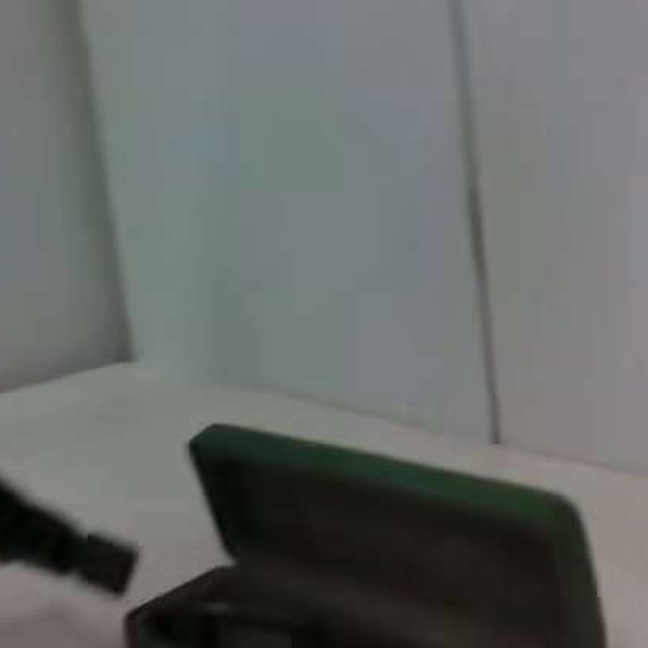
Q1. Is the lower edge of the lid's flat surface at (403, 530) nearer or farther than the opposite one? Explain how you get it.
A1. Normal (right, down, forward): [-0.54, 0.47, -0.70]
Result: Farther.

